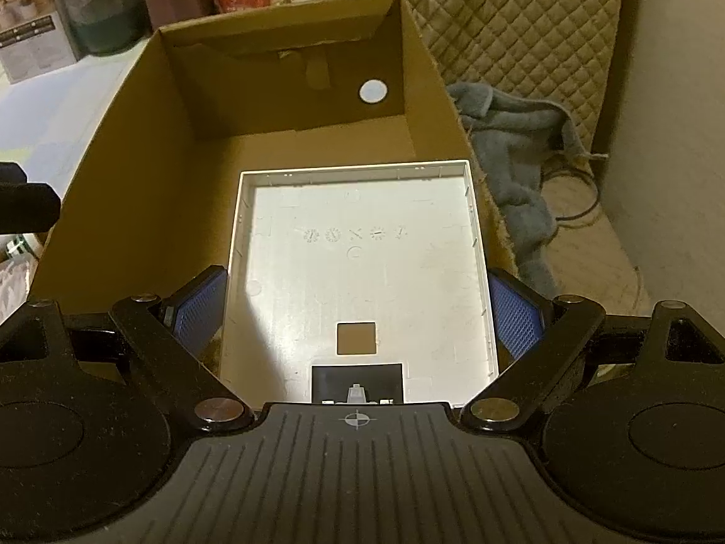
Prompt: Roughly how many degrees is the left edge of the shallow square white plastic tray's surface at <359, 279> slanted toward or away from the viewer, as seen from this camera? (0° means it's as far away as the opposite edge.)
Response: Away from the viewer by 6°.

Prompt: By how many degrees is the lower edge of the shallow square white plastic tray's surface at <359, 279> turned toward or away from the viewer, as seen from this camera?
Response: Toward the viewer by 17°.

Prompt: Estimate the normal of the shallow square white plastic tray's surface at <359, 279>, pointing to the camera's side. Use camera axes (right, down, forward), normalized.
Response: [-0.09, -0.31, -0.95]

